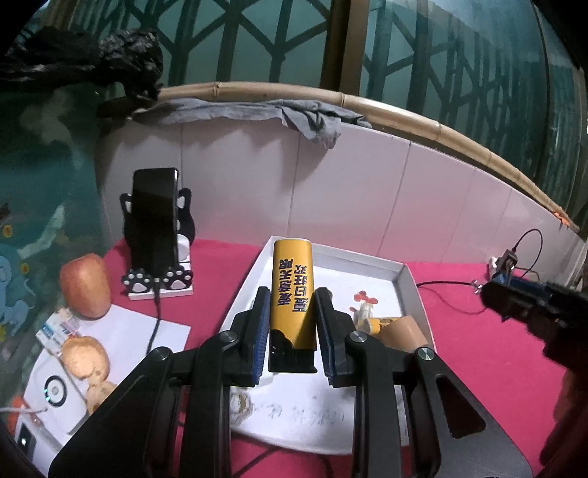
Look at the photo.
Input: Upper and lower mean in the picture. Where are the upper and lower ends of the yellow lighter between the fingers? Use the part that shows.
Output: (292, 238) and (290, 373)
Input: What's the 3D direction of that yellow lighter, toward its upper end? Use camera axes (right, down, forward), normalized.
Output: [0.01, -0.84, 0.55]
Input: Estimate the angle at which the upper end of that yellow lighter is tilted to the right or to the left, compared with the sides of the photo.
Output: to the right by 1°
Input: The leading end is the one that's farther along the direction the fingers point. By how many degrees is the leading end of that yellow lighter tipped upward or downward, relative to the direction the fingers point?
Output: upward by 42°
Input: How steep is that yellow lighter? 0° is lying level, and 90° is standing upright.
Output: 25°
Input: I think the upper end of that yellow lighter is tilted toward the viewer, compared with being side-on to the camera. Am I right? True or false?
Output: false
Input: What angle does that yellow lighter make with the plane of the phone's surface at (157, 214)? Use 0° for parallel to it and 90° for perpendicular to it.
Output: 25°
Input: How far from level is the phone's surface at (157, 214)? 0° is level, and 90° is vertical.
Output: 53°
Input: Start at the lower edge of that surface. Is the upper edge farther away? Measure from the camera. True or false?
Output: true
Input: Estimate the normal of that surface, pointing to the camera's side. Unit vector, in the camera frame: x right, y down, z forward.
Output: [0.36, -0.09, -0.93]
